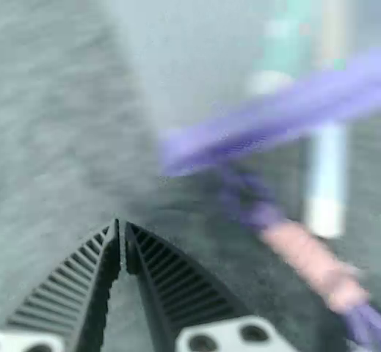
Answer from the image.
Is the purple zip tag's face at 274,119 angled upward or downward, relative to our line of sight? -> Up.
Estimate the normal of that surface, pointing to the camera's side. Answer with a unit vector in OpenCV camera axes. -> (0.05, -0.25, -0.97)
